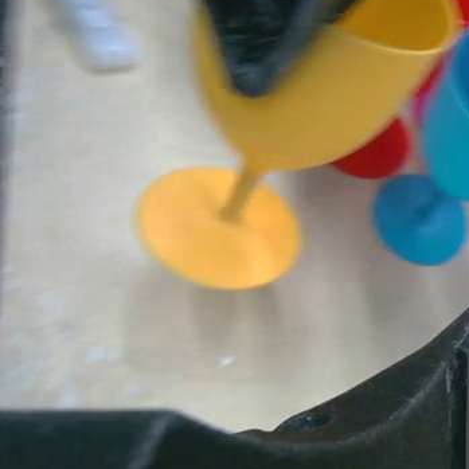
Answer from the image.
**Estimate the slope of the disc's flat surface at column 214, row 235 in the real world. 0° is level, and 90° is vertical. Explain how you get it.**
Normal (right, down, forward): (0.26, -0.47, -0.84)
Up: (0.09, -0.41, -0.91)
Result: 11°

